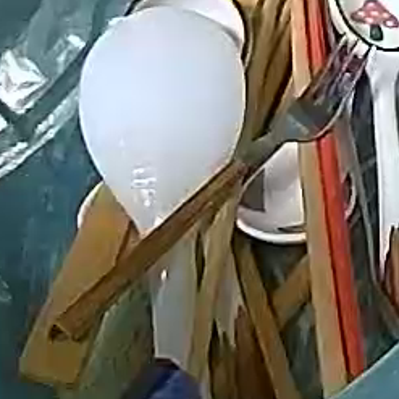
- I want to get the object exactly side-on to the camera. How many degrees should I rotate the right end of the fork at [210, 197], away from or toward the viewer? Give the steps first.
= Ends: right [371, 60]; left [53, 336]
Axis, left to right (right, down, forward): (0.72, -0.61, 0.34)
Result: turn it 21° toward the viewer
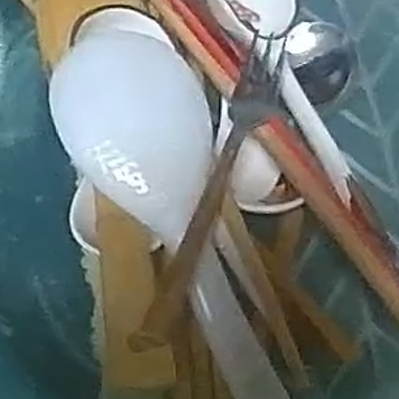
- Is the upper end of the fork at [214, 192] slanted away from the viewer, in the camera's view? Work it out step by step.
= Ends: upper [279, 32]; lower [144, 351]
Axis, lower to upper (right, down, forward): (0.32, -0.74, 0.59)
Result: yes
